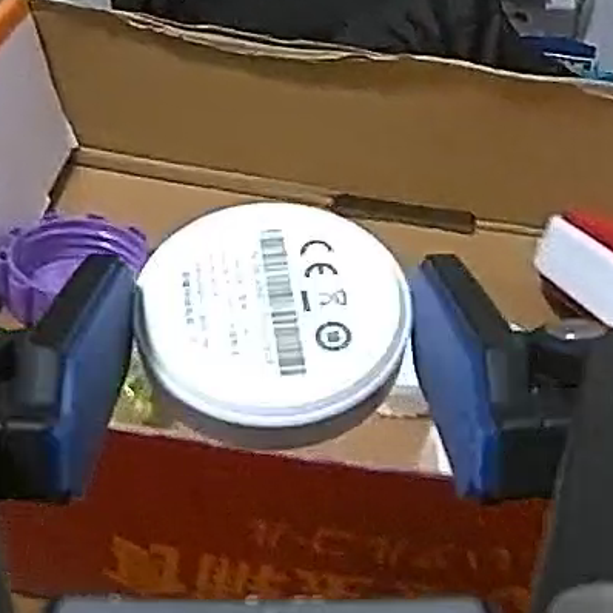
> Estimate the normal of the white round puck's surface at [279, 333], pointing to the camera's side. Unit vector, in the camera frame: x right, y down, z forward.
[0.02, -0.54, -0.84]
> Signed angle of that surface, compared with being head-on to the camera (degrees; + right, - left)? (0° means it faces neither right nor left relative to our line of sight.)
0
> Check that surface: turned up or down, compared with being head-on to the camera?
Up
